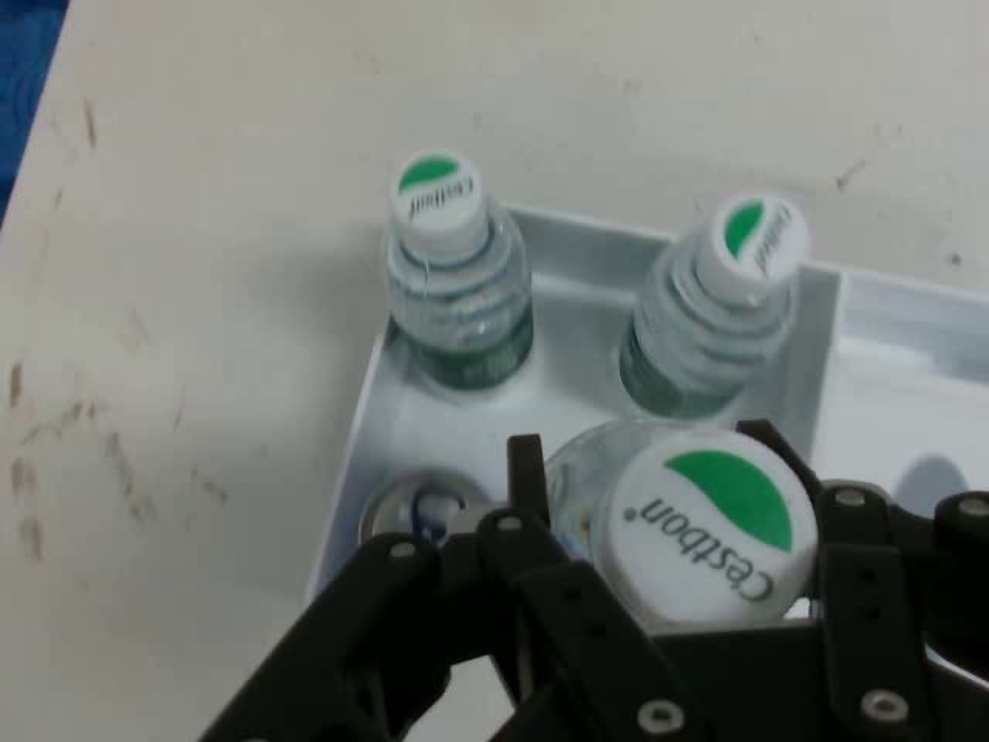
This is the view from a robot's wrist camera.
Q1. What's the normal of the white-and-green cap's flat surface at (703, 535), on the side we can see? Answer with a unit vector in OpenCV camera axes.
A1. (-0.17, -0.63, -0.76)

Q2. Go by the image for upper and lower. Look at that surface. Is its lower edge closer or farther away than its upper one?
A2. closer

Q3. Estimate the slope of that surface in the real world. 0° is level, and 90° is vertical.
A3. 25°

